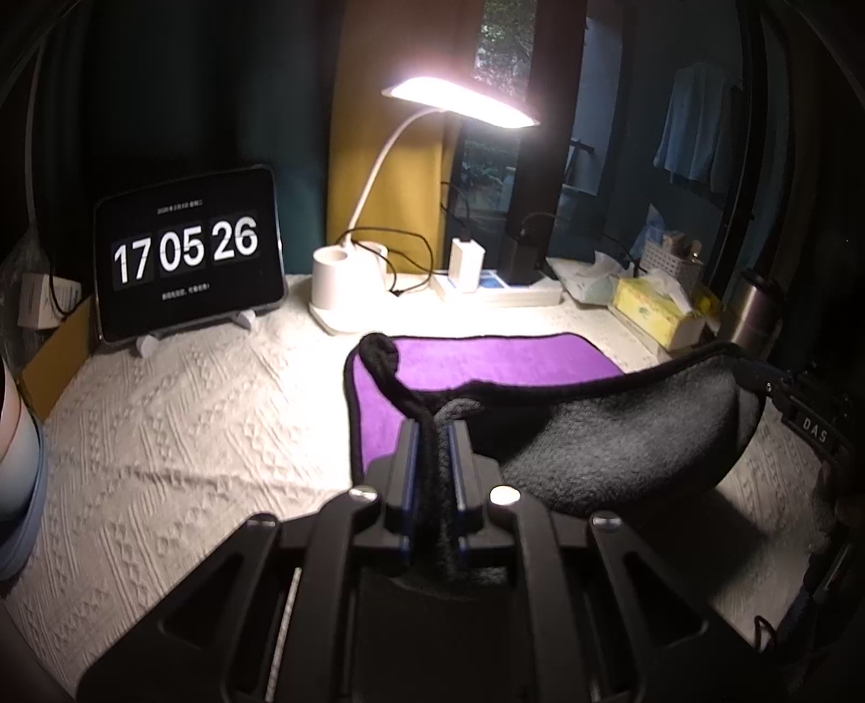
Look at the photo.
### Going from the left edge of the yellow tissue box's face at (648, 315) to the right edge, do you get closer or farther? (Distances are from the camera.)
closer

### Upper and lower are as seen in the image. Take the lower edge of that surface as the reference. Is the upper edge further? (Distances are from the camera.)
no

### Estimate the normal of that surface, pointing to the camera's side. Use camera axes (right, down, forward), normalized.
[-0.96, 0.18, -0.21]

